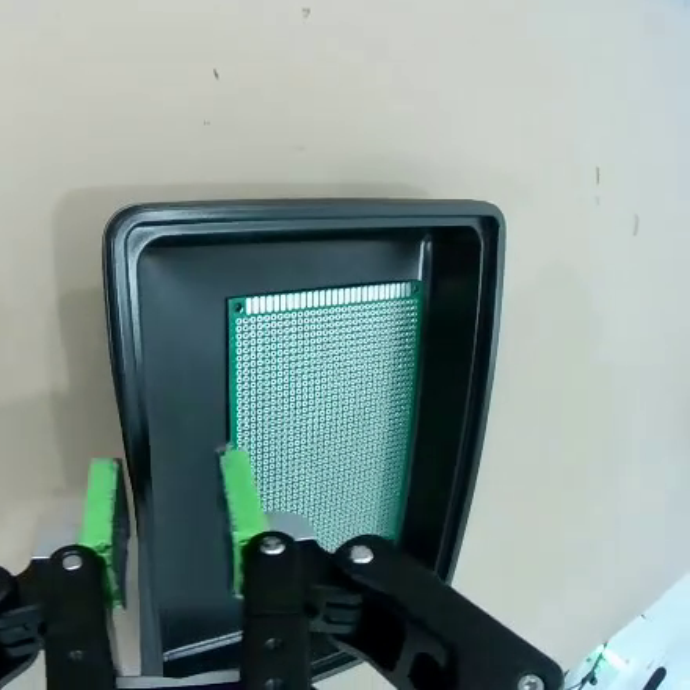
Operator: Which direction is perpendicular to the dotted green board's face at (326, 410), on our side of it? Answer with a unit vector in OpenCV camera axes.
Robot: [0.58, 0.24, -0.78]
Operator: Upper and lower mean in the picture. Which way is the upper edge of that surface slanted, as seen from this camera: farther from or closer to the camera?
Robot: Closer.
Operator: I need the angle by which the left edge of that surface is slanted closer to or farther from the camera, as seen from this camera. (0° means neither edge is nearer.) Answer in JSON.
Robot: {"direction": "closer", "degrees": 35}
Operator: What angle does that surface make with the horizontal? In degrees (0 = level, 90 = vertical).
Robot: 1 deg.
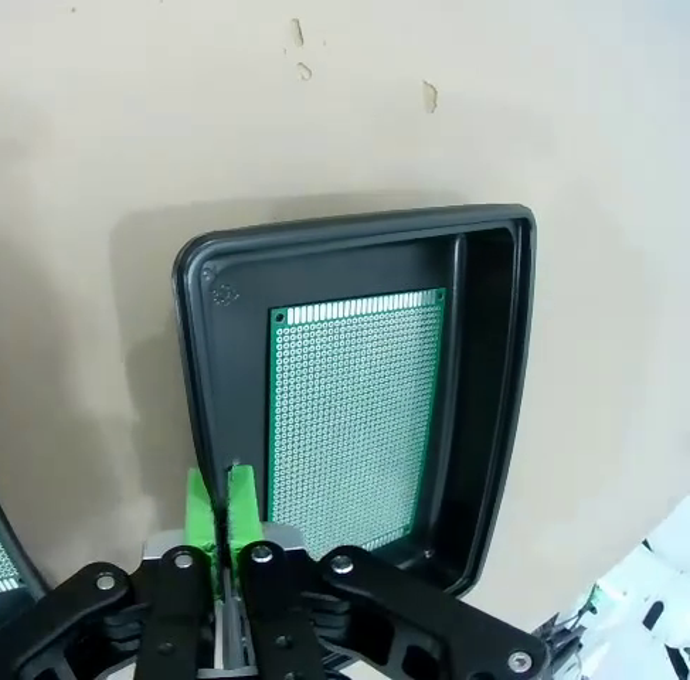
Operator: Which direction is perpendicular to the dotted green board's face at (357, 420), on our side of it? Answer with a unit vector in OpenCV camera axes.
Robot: [0.55, 0.32, -0.78]
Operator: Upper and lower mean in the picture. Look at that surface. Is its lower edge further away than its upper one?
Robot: Yes.
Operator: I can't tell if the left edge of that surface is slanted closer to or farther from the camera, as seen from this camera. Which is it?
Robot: Closer.
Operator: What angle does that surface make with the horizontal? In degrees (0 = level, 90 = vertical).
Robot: 4 deg.
